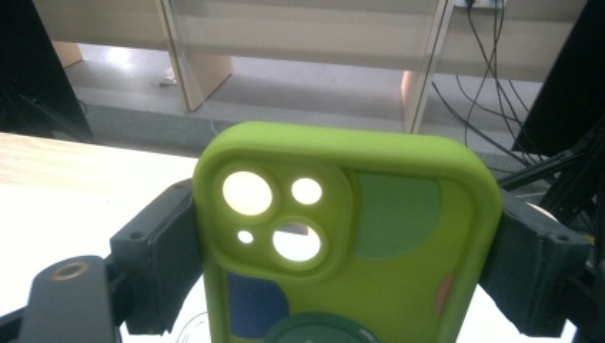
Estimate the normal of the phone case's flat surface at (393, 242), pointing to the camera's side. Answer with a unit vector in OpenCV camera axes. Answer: (-0.09, 0.31, -0.95)
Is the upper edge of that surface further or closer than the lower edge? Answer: closer
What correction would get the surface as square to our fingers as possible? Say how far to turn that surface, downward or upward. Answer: 0 degrees
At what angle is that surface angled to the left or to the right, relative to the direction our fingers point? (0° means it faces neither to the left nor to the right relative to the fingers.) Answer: to the left by 6 degrees
